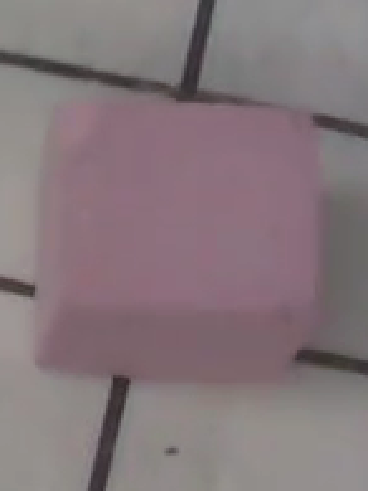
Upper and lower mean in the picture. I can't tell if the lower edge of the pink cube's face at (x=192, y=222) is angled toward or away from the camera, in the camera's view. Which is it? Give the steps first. Normal (right, down, forward): x=0.13, y=-0.33, z=-0.93
Result: toward the camera
